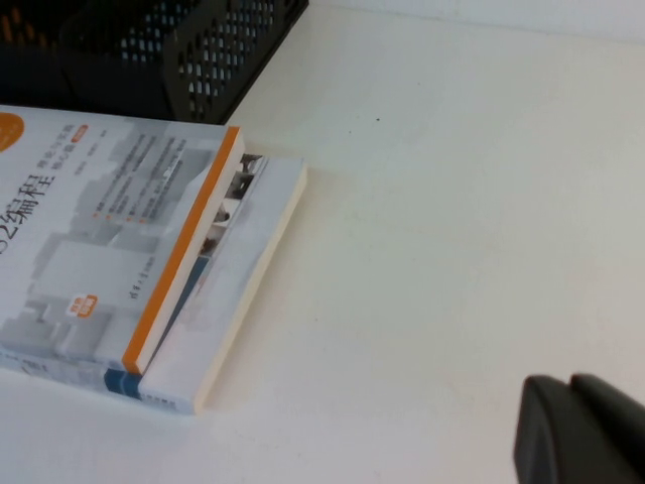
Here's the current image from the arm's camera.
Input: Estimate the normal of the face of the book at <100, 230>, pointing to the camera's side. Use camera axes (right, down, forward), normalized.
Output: x=-0.05, y=-0.63, z=-0.78
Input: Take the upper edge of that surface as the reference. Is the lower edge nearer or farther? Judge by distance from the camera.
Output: nearer
